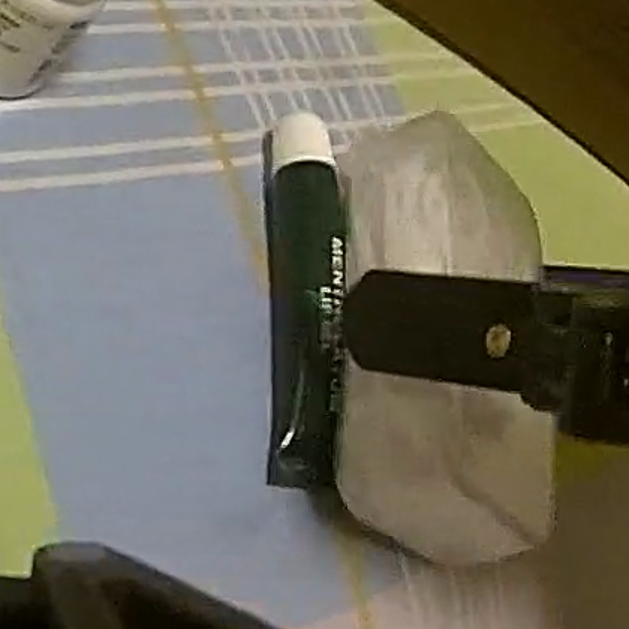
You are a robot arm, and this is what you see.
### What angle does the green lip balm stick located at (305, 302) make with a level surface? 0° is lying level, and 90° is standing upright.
2 degrees

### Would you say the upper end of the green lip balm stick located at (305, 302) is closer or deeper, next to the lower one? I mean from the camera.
deeper

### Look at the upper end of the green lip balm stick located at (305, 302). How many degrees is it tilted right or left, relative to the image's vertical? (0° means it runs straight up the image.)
1 degree left

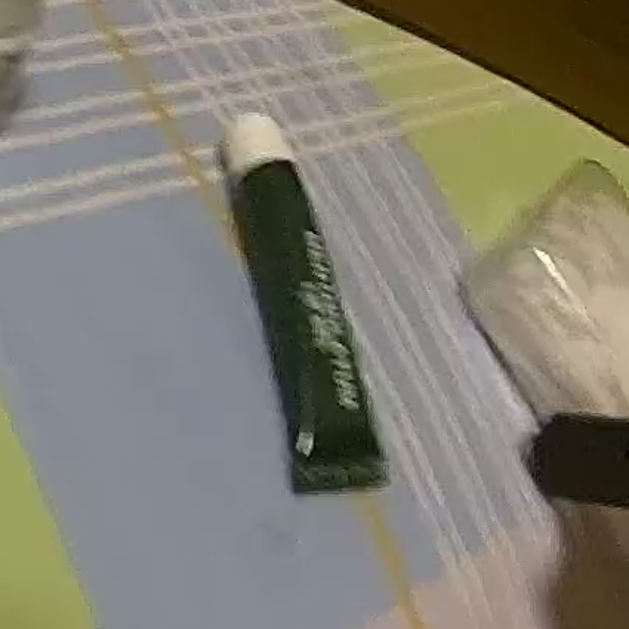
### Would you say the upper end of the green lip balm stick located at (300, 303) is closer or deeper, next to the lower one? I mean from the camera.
deeper

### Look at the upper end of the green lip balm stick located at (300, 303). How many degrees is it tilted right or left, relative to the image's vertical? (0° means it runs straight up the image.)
15 degrees left

